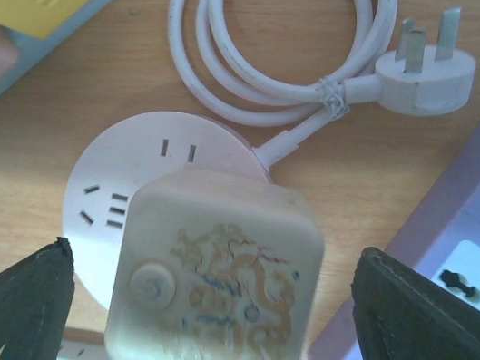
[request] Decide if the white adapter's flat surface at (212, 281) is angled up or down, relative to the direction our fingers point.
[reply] up
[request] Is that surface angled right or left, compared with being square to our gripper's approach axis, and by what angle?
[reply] left by 8 degrees
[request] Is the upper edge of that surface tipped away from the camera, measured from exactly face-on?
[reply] nope
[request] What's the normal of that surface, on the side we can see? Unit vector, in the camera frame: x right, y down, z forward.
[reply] (-0.06, 0.08, -1.00)
